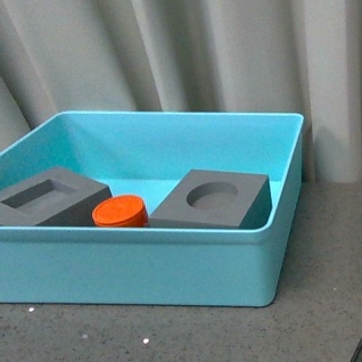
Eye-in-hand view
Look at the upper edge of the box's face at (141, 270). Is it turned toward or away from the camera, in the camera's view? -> toward the camera
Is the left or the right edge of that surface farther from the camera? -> the left edge
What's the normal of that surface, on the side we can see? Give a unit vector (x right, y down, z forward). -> x=-0.31, y=0.62, z=-0.72
